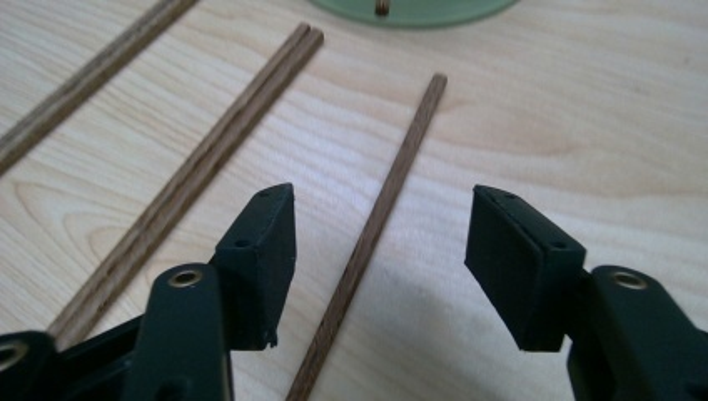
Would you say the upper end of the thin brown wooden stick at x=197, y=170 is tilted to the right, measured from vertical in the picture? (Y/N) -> Y
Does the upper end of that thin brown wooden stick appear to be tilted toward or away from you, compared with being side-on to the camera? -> away from me
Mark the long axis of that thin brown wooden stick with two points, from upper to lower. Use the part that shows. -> x=316, y=27 and x=54, y=345
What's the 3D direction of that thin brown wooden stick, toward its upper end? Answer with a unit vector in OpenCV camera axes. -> [0.47, -0.80, 0.38]
